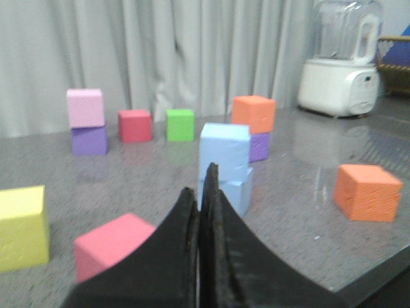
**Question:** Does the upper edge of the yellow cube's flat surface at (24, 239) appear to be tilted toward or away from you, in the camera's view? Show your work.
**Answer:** Normal (right, down, forward): [0.40, 0.37, -0.84]
Result: toward

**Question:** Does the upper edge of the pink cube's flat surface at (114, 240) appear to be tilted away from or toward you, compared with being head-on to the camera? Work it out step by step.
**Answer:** Normal (right, down, forward): [0.06, -0.93, -0.36]
Result: away

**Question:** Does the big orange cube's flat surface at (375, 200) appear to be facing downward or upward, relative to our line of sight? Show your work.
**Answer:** Normal (right, down, forward): [-0.02, 0.36, -0.93]
Result: down

